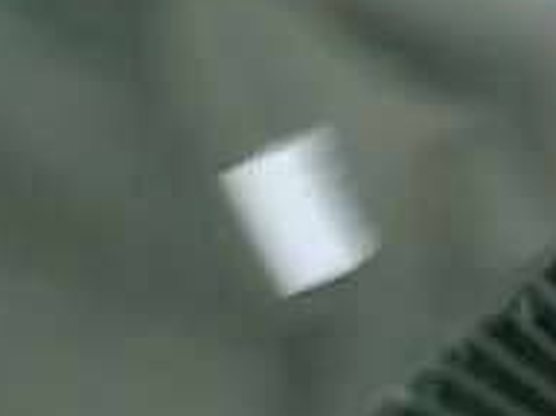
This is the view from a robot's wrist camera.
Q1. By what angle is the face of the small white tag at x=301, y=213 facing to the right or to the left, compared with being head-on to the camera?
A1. left by 17°

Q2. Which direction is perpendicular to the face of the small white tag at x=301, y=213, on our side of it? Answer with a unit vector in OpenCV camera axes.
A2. [-0.30, 0.00, -0.95]

